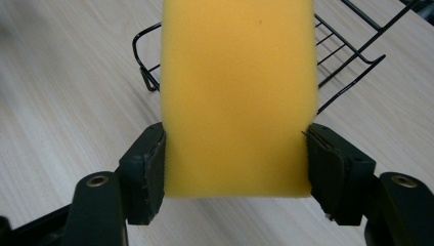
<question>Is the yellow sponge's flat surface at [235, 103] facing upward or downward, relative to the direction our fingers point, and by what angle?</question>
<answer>Up by 21°</answer>
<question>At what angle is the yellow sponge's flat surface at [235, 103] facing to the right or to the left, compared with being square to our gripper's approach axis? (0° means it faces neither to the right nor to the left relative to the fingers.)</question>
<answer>Left by 1°</answer>
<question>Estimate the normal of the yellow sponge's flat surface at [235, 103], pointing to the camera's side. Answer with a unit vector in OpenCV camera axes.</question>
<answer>[-0.01, -0.06, -1.00]</answer>
